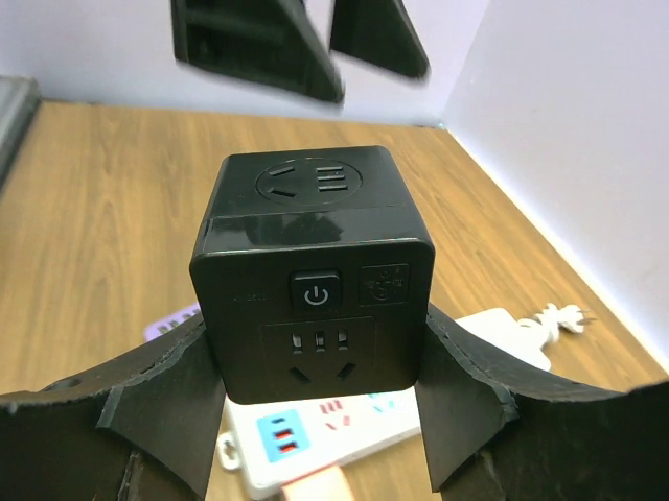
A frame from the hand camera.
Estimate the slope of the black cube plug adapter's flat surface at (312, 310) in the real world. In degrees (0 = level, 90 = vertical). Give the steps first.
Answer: Normal (right, down, forward): x=0.07, y=0.58, z=-0.81
Up: x=0.21, y=-0.73, z=-0.65
Result: 83 degrees
